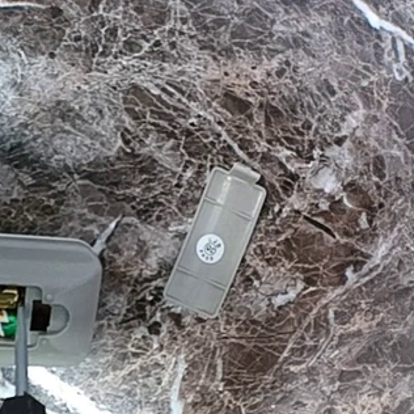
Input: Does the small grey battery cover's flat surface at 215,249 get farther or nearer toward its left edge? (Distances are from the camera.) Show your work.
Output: Normal (right, down, forward): x=0.15, y=-0.05, z=-0.99
Result: Nearer.
